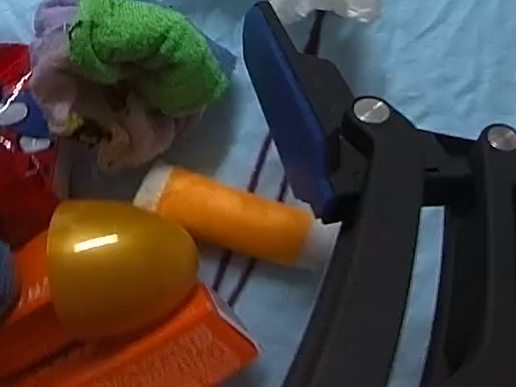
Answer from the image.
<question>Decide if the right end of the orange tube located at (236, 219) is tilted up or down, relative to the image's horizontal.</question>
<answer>down</answer>
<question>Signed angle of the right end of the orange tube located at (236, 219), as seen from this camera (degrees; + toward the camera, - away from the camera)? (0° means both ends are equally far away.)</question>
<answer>-1</answer>
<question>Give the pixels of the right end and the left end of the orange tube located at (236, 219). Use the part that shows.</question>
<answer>(330, 253) and (144, 179)</answer>
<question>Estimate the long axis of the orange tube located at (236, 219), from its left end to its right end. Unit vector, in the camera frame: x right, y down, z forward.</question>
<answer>(0.91, 0.40, 0.04)</answer>
